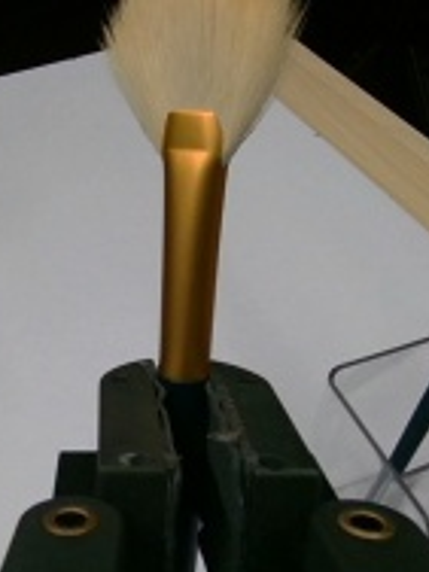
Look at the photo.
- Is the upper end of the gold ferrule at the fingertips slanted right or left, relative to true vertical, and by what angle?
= 1 deg left
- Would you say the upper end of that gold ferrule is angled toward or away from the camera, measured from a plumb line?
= away from the camera
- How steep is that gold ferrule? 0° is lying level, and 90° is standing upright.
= 62 deg
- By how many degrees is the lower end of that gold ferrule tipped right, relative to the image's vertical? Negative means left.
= -2
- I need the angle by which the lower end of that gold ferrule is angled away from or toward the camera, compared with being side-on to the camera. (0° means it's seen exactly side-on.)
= 15 deg away from the camera
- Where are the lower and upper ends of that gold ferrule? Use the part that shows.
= <185, 382> and <196, 110>
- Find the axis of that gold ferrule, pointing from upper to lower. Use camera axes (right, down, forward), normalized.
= [-0.05, 0.96, 0.29]
